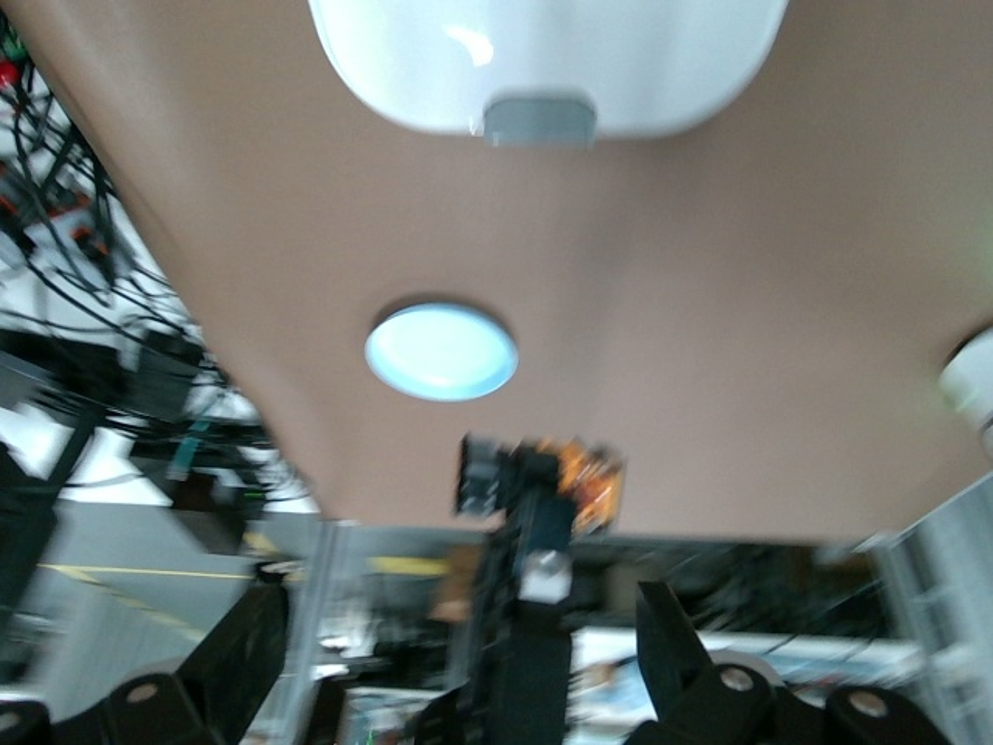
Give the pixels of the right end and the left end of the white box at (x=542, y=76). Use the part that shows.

(x=775, y=76) and (x=318, y=78)

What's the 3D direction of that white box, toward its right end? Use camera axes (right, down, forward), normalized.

[1.00, 0.02, -0.06]

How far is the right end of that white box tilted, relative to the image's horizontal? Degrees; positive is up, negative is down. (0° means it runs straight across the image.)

0

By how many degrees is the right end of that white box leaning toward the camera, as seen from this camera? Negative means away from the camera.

0

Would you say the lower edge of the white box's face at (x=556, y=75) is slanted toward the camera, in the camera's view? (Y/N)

N

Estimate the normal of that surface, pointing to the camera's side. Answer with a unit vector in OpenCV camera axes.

[-0.05, 0.81, -0.59]

